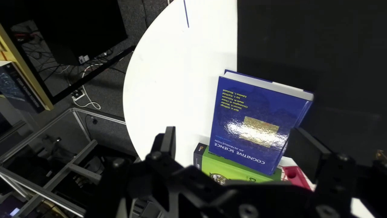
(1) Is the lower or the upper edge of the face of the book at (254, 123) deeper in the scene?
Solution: Lower.
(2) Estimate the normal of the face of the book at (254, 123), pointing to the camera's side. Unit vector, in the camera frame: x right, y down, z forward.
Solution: [-0.42, 0.59, -0.69]
